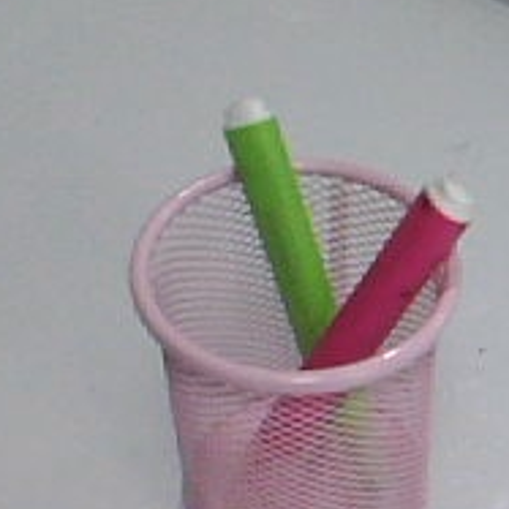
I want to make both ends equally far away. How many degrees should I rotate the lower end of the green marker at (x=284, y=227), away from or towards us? turn it towards us by 16°
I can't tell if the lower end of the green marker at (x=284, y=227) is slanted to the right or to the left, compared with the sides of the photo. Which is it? to the right
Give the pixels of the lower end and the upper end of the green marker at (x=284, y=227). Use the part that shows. (x=326, y=346) and (x=241, y=101)
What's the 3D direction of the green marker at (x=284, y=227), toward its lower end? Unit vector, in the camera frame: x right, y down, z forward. x=0.32, y=0.90, z=0.29
